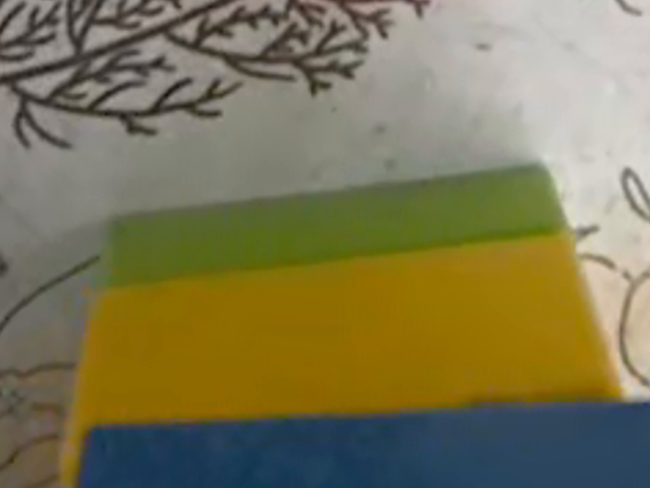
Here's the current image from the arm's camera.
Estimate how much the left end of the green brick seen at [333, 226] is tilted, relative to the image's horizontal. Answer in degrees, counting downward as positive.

7

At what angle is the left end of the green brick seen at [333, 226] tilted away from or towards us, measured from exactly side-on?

Towards by 1 deg.

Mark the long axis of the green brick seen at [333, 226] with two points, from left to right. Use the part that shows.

[101, 256] and [563, 197]

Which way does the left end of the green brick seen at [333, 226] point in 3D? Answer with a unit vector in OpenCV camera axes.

[-0.99, 0.11, -0.01]

